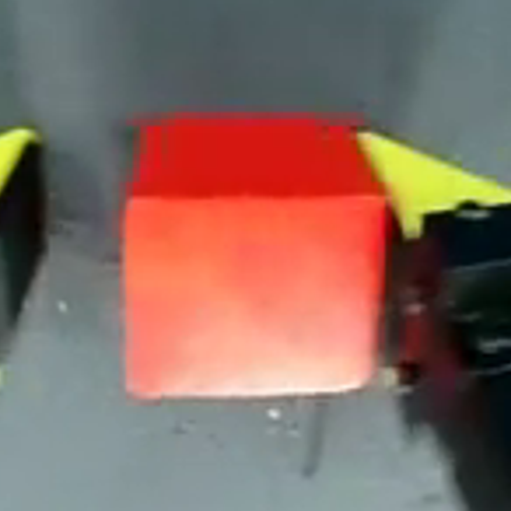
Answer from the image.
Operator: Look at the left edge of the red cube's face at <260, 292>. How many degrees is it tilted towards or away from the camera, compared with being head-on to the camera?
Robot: 7 degrees towards.
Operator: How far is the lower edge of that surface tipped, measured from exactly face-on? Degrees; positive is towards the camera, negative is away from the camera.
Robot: -29
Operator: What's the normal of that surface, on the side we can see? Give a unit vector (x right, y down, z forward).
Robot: x=0.10, y=0.43, z=-0.90
